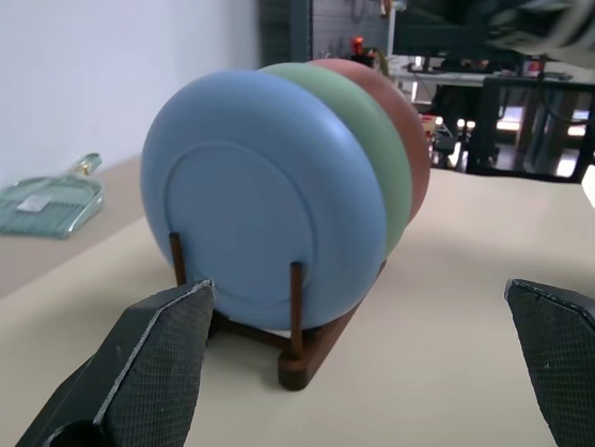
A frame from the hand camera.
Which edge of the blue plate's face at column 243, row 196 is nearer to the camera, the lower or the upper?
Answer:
the upper edge
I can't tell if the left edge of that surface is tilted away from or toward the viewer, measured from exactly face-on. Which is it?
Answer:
away from the viewer
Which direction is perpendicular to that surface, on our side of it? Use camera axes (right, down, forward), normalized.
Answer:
x=-0.44, y=0.36, z=-0.82
